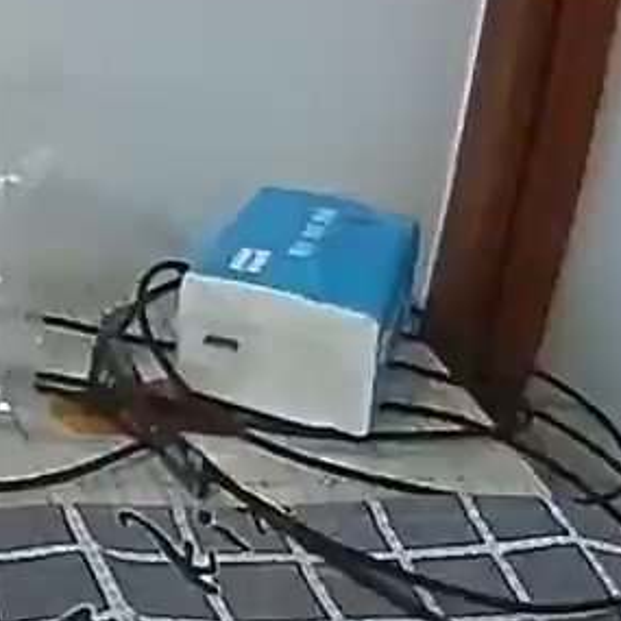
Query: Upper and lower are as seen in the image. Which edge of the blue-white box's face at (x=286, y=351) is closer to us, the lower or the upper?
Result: upper
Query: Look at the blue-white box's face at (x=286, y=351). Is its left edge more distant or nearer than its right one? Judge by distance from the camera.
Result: more distant
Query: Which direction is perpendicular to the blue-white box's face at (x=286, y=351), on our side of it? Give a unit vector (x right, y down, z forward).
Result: x=-0.18, y=0.29, z=-0.94
